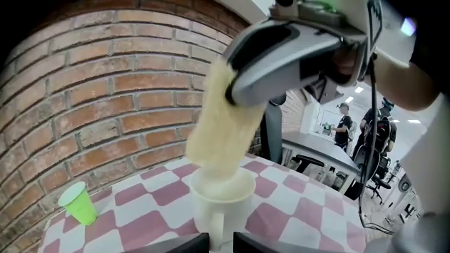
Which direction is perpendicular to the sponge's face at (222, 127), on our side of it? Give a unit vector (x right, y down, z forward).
[0.53, 0.24, -0.82]
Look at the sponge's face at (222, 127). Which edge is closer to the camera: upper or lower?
upper
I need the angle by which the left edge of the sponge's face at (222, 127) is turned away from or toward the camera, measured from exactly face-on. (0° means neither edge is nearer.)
toward by 32 degrees
